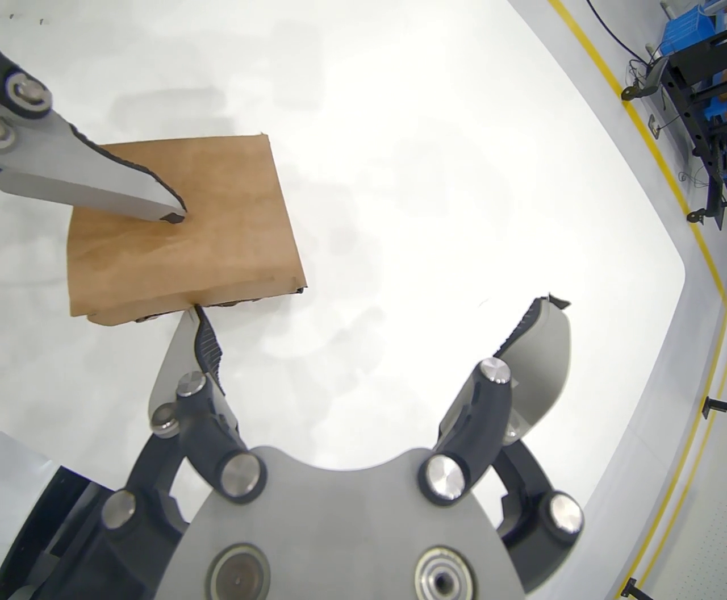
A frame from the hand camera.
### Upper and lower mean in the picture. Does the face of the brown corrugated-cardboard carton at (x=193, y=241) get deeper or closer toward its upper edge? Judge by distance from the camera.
deeper

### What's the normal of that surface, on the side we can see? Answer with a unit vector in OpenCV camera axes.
(0.25, -0.23, -0.94)

